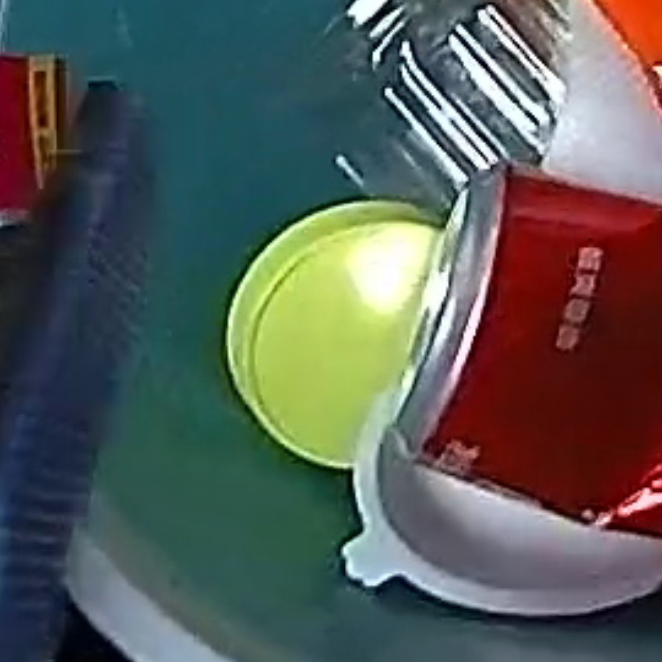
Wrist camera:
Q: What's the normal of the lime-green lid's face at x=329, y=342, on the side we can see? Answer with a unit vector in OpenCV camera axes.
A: (-0.40, 0.11, -0.91)
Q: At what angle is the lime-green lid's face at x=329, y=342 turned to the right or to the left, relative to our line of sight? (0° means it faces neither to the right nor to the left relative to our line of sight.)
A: left by 24°
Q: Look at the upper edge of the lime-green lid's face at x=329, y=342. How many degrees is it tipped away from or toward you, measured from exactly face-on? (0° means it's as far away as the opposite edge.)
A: toward by 7°
